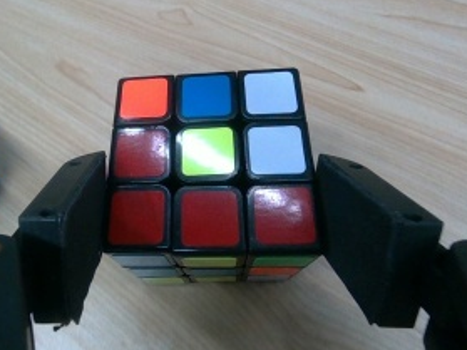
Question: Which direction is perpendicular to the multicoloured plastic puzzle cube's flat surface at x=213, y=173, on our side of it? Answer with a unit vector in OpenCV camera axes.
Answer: [0.07, -0.35, -0.93]

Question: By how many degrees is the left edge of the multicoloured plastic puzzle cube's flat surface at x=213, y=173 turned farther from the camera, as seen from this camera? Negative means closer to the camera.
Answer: -1

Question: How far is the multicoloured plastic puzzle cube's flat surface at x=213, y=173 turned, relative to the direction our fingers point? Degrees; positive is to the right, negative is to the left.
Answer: -7

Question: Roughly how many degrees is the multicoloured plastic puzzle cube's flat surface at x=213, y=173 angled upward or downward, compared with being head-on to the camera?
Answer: upward by 21 deg

